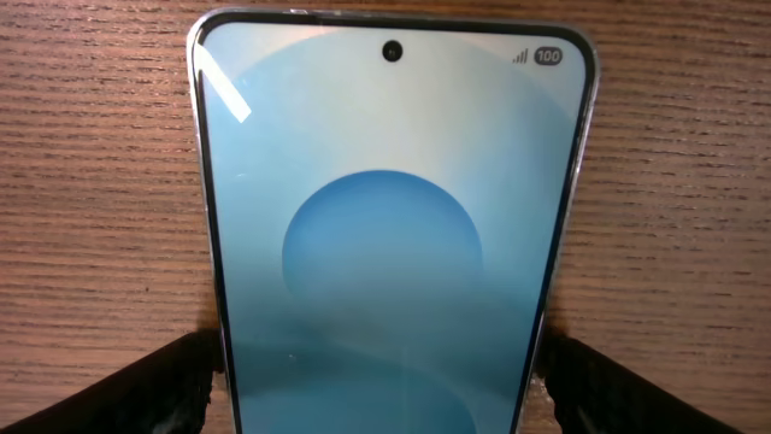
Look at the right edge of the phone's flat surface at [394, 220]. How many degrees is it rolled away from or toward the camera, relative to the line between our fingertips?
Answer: 0 degrees
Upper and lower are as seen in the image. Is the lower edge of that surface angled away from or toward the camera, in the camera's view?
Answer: away
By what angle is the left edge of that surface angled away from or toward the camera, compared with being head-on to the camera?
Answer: toward by 2 degrees
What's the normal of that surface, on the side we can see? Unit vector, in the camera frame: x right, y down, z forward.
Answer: (0.00, 0.33, -0.94)
